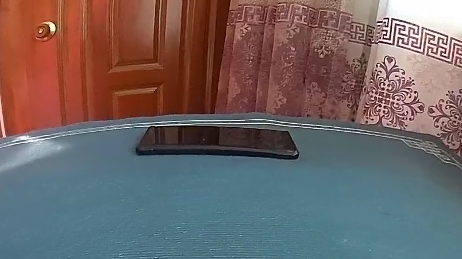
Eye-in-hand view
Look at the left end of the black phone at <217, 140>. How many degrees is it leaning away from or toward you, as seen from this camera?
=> 0 deg
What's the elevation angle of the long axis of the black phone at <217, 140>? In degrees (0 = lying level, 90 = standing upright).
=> 1 deg
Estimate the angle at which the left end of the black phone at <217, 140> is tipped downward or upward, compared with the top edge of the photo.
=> 2 deg up
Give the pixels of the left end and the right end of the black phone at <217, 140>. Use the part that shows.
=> <136, 140> and <299, 146>
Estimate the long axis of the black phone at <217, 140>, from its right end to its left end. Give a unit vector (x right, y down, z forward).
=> (-1.00, -0.06, -0.04)
